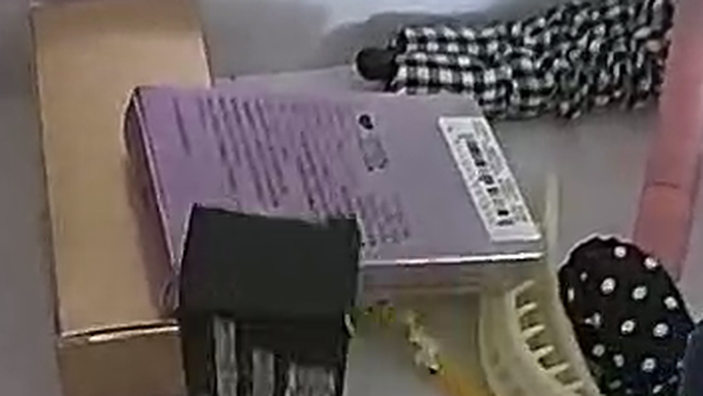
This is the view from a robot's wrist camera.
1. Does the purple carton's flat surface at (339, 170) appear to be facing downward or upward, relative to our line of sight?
Upward.
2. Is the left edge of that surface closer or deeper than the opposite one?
Closer.
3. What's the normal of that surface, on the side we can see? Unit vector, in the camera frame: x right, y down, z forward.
[0.37, -0.58, -0.72]
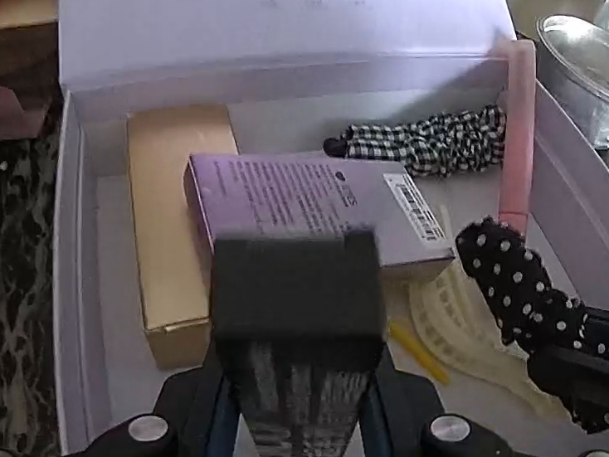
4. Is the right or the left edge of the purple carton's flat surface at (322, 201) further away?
The right edge.
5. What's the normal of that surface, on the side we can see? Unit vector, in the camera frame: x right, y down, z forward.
[0.37, -0.59, -0.72]
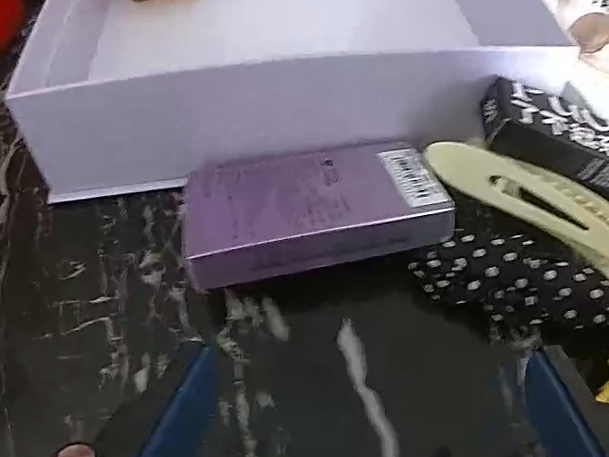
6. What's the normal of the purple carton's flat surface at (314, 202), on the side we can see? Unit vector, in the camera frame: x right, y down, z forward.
[-0.09, -0.76, -0.64]
